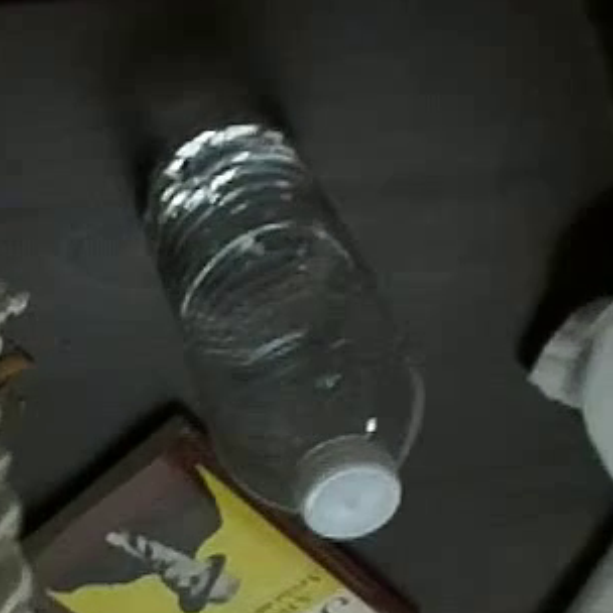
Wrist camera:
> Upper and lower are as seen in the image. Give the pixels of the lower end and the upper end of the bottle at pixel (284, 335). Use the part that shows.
(366, 534) and (201, 131)
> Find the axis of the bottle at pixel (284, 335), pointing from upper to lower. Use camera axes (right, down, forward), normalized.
[0.27, 0.60, -0.76]
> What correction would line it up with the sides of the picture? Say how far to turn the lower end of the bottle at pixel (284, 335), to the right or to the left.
Turn it left by 22 degrees.
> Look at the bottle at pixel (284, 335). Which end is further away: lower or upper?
Upper.
